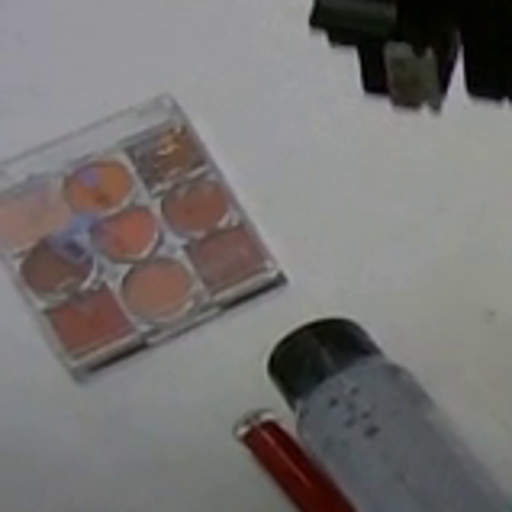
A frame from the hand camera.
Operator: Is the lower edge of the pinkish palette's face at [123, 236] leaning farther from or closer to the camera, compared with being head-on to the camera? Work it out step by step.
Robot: Normal (right, down, forward): [-0.39, -0.55, -0.73]
Result: Closer.
